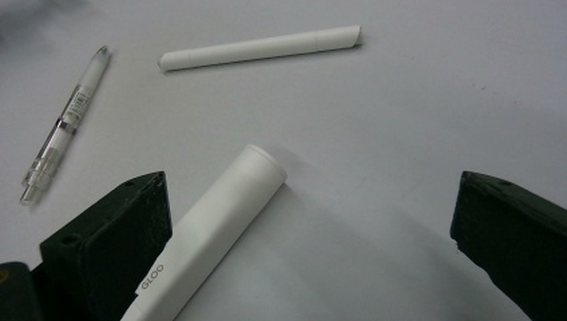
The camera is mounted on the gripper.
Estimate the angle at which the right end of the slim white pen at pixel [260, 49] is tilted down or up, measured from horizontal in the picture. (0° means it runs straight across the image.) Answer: up by 8°
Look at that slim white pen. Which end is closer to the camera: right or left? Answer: right
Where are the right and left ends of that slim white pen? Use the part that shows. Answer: [360, 36] and [158, 63]
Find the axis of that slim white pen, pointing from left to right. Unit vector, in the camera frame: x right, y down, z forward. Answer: (0.97, -0.03, -0.25)
